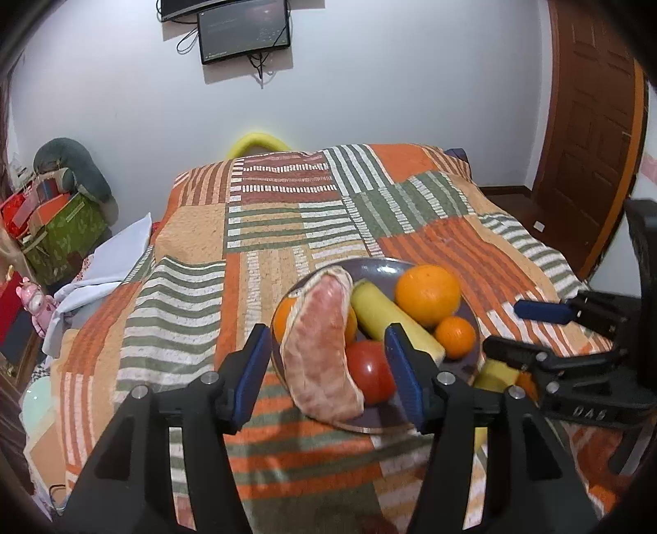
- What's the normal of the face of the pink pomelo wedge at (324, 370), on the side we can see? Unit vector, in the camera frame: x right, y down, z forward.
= (0.08, -0.08, -0.99)
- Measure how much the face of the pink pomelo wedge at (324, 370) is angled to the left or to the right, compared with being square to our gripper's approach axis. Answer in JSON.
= {"direction": "right", "degrees": 4}
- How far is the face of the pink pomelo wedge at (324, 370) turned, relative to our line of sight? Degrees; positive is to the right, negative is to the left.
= 4
